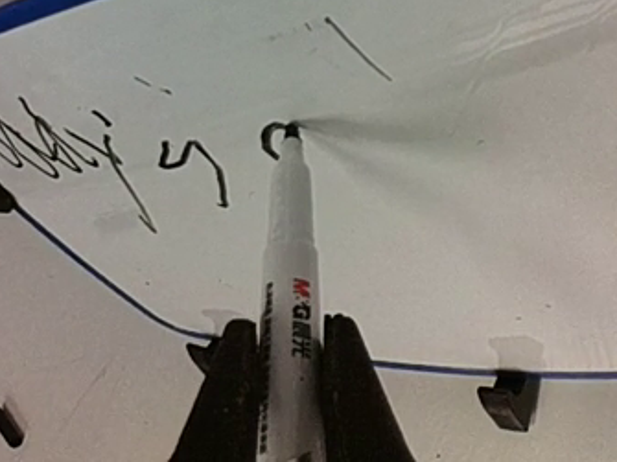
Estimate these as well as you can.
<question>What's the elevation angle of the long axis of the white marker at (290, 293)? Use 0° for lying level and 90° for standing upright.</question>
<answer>23°</answer>
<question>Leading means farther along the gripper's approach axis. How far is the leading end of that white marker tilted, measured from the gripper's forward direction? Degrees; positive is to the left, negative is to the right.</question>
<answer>-1</answer>
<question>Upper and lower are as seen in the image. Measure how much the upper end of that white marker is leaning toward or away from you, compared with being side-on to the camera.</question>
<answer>away by 46°</answer>
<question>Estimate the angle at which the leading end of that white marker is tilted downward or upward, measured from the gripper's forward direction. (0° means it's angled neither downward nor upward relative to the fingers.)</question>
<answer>down by 3°</answer>
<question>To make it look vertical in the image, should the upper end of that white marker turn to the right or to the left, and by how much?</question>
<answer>turn it left by 1°</answer>
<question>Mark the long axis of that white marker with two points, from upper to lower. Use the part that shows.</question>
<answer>(293, 126) and (288, 461)</answer>
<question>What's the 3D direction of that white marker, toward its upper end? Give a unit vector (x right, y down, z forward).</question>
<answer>(-0.01, -0.67, 0.75)</answer>
